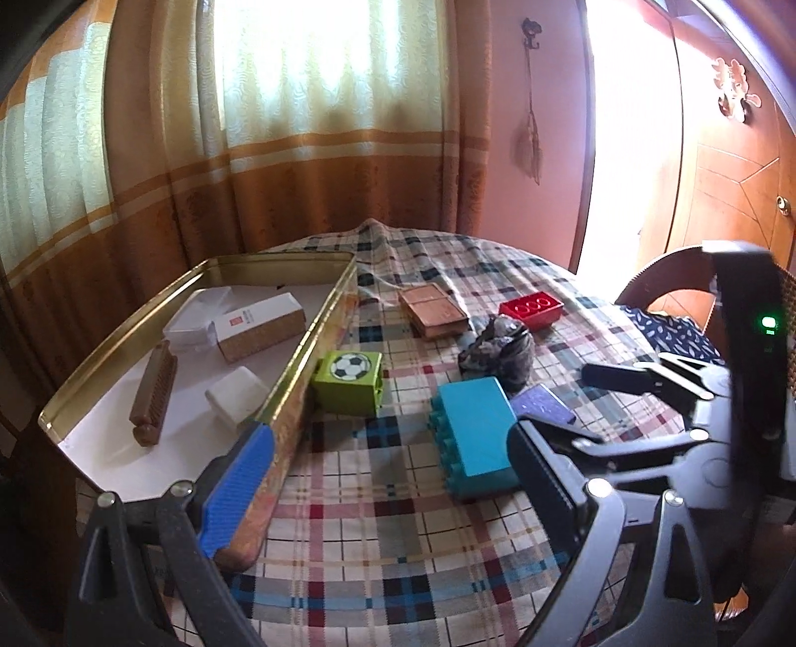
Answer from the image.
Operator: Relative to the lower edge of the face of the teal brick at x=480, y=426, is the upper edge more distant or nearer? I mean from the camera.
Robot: More distant
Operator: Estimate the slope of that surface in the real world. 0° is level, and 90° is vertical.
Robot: 4°
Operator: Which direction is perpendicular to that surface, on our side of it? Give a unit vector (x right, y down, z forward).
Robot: x=-0.04, y=-0.83, z=-0.55
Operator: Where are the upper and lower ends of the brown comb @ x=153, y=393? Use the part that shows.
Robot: x=168, y=341 and x=143, y=446
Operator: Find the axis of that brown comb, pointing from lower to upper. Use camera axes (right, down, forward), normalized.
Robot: x=-0.39, y=-0.53, z=0.75
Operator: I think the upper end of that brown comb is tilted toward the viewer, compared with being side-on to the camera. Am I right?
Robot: No
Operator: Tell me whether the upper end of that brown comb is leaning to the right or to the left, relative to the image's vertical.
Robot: Right
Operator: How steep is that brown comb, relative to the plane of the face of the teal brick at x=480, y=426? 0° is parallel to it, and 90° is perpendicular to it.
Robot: 2°
